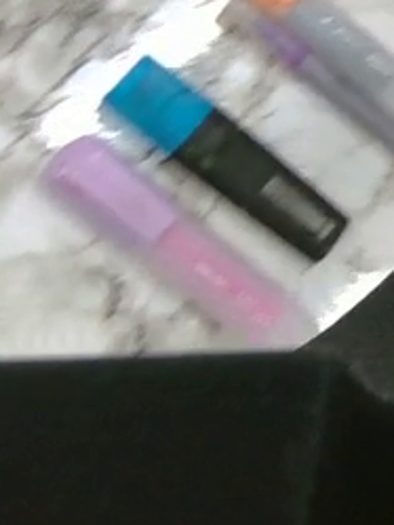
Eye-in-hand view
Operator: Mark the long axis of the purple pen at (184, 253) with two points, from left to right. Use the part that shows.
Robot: (56, 153) and (304, 346)
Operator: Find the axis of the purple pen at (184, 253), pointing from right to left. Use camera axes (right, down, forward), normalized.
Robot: (-0.75, -0.63, -0.22)
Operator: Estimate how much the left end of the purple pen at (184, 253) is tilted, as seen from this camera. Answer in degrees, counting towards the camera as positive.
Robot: 12
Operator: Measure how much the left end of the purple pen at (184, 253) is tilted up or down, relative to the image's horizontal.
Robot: 38° up
